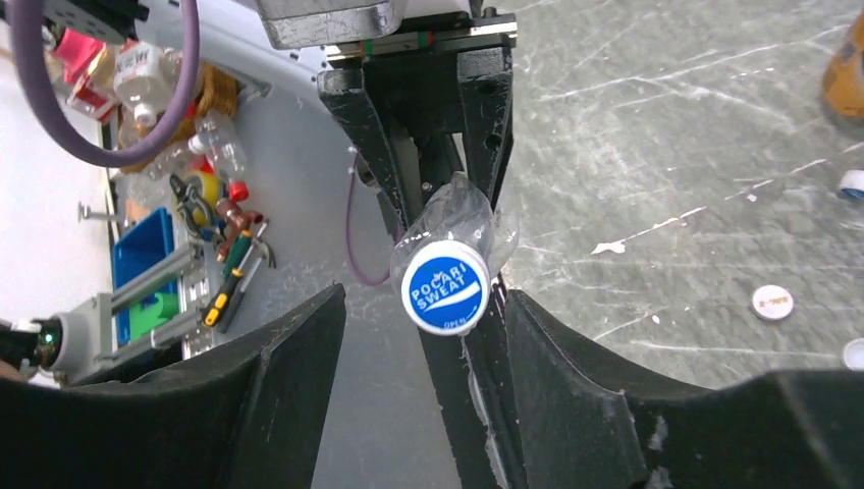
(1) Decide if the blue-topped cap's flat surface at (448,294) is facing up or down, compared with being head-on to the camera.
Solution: down
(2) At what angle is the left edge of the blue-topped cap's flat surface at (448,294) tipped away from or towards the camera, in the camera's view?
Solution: away by 1 degree
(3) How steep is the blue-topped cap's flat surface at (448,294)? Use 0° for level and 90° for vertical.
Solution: 31 degrees
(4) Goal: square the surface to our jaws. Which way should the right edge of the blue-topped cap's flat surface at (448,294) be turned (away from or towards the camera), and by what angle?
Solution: turn it away from the camera by 1 degree
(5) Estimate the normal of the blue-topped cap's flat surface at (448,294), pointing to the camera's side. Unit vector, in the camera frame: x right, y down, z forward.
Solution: x=-0.05, y=0.07, z=-1.00
